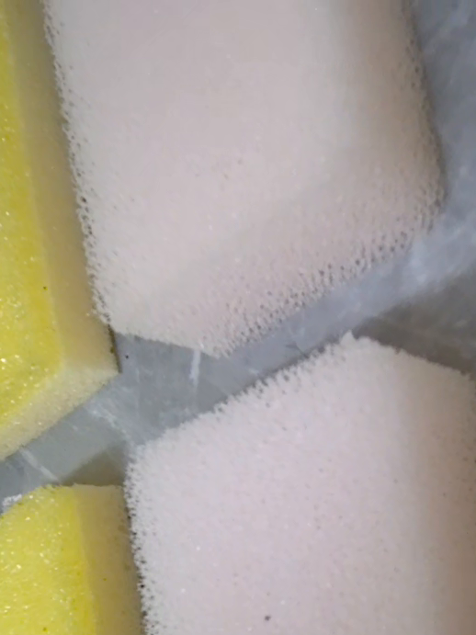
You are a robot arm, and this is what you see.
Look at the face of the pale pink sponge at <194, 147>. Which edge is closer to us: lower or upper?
lower
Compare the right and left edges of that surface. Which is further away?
left
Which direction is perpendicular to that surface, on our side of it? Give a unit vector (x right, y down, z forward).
[-0.70, -0.19, -0.68]
